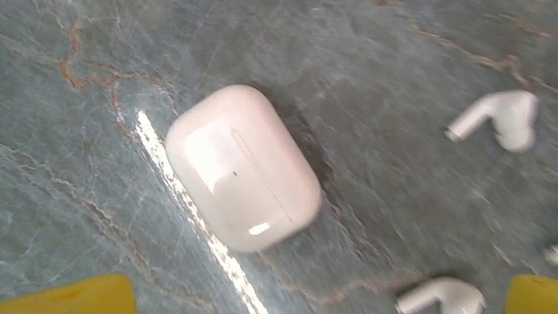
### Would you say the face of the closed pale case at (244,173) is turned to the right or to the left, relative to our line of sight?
Left

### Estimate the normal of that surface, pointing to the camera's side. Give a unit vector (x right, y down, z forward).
x=-0.09, y=0.08, z=-0.99

